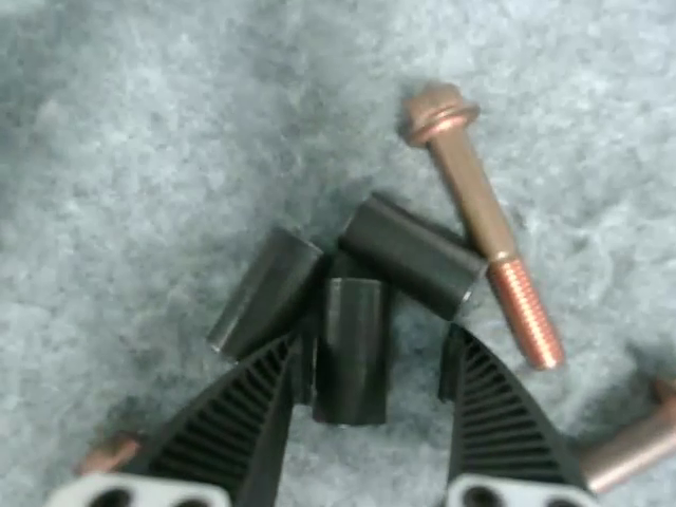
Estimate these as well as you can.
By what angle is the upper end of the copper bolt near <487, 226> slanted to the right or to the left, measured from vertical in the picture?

24 degrees left

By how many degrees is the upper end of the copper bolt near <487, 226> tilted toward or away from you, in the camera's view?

4 degrees away

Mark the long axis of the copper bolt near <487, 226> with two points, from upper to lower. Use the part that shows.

<428, 88> and <550, 368>

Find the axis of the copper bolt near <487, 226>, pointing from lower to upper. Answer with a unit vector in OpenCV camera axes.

x=-0.36, y=-0.92, z=0.13

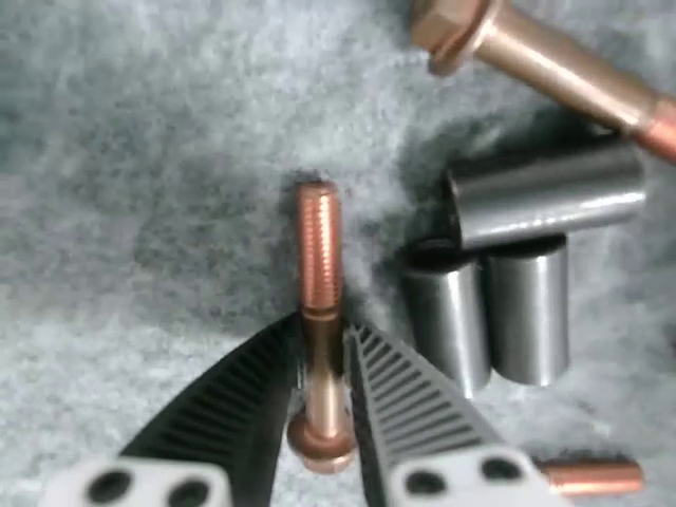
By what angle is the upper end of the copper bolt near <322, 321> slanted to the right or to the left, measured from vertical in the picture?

1 degree left

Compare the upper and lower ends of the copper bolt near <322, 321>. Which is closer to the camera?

Upper

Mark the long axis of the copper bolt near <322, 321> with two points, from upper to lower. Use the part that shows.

<320, 183> and <325, 473>

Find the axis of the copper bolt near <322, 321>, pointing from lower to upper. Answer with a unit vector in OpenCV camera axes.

x=0.00, y=-0.90, z=-0.43

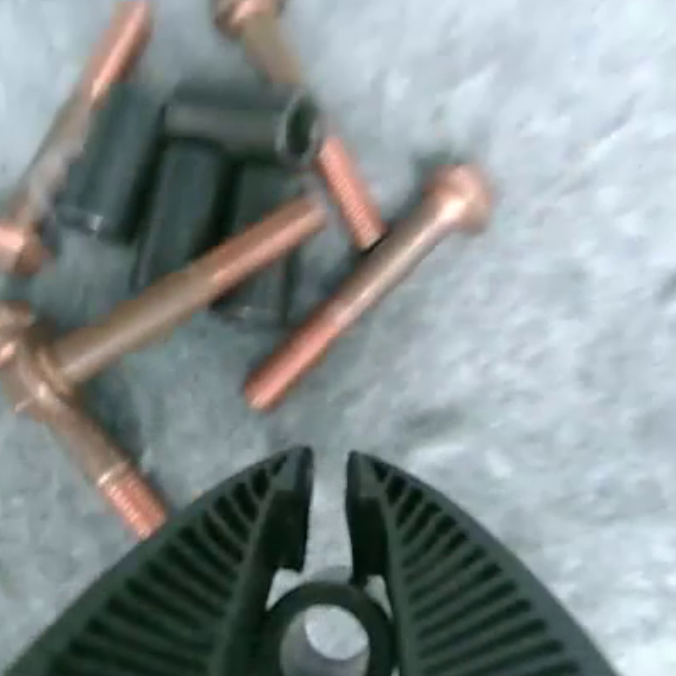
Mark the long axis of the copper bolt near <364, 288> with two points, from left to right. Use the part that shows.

<249, 403> and <481, 173>

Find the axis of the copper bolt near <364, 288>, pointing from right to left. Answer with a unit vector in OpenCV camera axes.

x=-0.71, y=0.71, z=-0.04

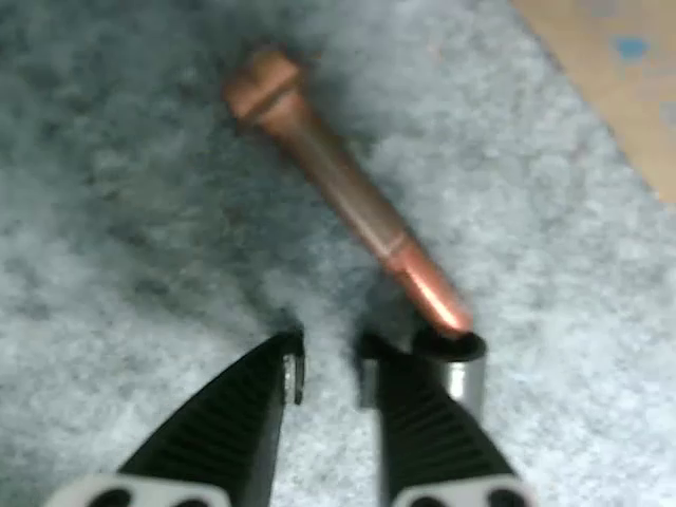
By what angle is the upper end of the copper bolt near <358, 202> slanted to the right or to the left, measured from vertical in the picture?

39 degrees left

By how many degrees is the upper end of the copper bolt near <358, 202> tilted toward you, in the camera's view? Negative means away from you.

17

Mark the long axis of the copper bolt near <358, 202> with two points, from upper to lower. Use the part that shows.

<245, 62> and <465, 333>

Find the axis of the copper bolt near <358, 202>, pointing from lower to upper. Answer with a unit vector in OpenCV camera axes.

x=-0.63, y=-0.72, z=-0.31

